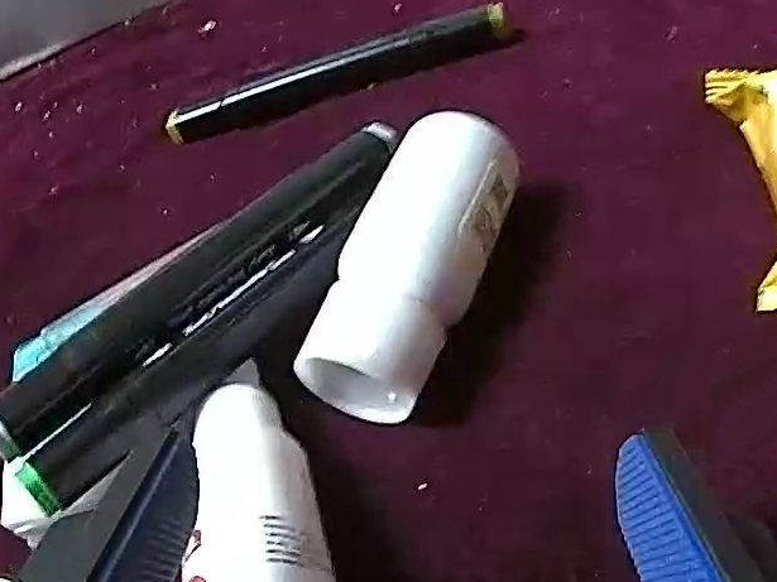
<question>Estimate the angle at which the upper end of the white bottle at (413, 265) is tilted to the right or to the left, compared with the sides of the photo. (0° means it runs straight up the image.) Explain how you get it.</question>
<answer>Ends: upper (477, 116); lower (348, 413)
Result: 24 degrees right</answer>
